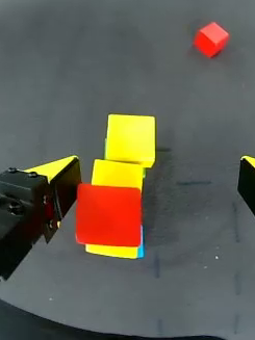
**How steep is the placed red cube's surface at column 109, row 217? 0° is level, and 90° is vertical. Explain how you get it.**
Normal (right, down, forward): x=0.00, y=-0.12, z=-0.99
Up: x=-0.05, y=-0.13, z=-0.99
Result: 3°

